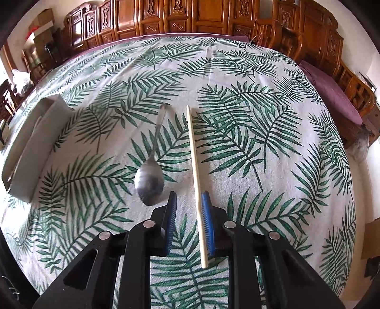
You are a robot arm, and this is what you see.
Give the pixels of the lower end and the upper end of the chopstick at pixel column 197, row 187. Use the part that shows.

column 204, row 268 and column 188, row 105

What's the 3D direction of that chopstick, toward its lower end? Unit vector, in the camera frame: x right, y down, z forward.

(0.08, 0.87, -0.49)

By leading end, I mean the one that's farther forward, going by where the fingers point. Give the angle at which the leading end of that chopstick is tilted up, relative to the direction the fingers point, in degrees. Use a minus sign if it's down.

48

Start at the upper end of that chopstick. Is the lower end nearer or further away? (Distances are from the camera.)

nearer

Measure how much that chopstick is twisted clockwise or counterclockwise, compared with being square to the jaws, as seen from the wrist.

counterclockwise by 6°

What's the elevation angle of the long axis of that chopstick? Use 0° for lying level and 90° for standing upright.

1°

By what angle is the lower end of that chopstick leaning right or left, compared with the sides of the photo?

right by 6°

